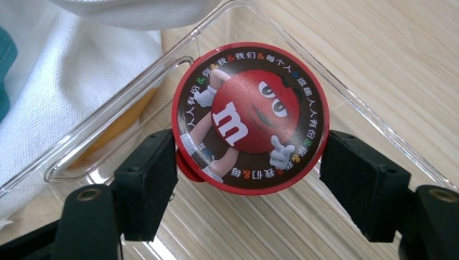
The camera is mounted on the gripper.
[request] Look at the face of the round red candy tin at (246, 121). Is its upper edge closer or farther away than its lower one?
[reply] Farther away.
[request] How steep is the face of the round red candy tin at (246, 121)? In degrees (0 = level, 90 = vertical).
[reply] 6 degrees.
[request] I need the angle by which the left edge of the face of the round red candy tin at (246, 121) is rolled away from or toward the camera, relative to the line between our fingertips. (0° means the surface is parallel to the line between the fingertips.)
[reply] 1 degree away.
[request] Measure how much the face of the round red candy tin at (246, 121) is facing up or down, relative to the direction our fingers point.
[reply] 26 degrees up.
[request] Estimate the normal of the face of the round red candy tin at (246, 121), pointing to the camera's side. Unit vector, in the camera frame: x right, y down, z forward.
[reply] [-0.01, -0.13, -0.99]
